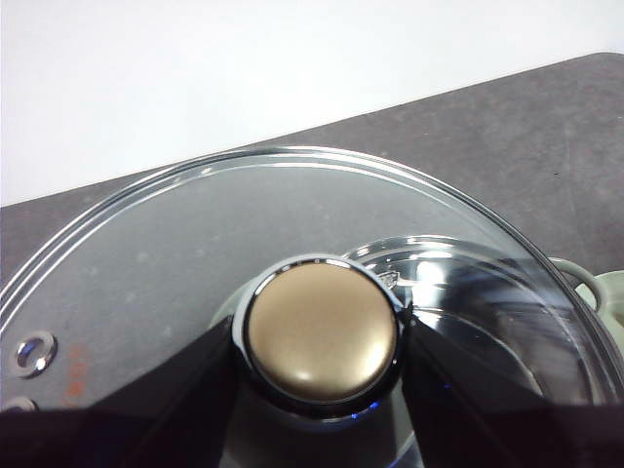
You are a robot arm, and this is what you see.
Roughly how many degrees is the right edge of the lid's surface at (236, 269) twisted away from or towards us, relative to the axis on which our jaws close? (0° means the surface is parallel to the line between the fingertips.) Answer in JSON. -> {"direction": "away", "degrees": 2}
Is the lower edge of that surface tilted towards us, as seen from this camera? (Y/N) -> Y
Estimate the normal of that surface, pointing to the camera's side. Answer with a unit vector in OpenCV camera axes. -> (0.01, -0.56, -0.83)
